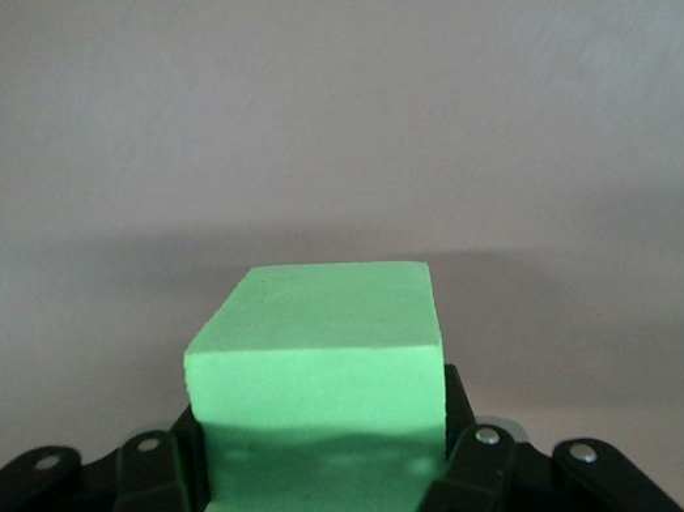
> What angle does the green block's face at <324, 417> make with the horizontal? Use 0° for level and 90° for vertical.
7 deg
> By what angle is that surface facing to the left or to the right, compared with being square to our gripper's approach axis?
3 deg left
